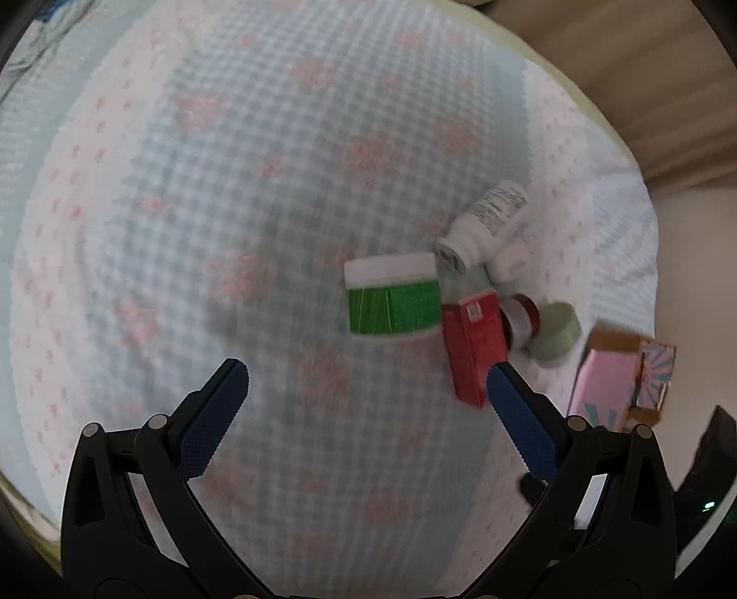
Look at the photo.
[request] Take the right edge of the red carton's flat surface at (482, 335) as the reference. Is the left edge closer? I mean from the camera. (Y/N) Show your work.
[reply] Normal (right, down, forward): (0.22, -0.03, -0.98)
Result: Y
